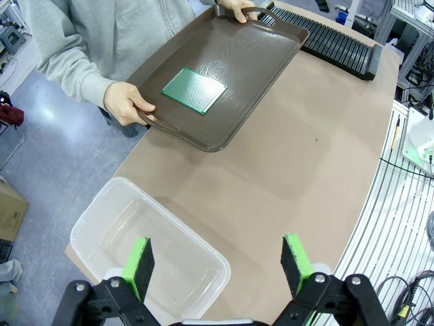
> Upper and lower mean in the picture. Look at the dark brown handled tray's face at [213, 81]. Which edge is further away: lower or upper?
Upper.
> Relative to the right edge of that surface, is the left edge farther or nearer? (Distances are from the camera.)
Farther.
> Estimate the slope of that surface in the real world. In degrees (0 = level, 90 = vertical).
4°.
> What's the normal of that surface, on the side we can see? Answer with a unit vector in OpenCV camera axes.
(-0.16, -0.39, -0.91)
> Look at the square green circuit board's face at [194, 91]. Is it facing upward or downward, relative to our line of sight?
Up.
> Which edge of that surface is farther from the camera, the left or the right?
Left.
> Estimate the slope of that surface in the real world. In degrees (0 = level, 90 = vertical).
4°.
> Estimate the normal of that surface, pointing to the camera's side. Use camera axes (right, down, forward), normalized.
(-0.14, -0.40, -0.91)
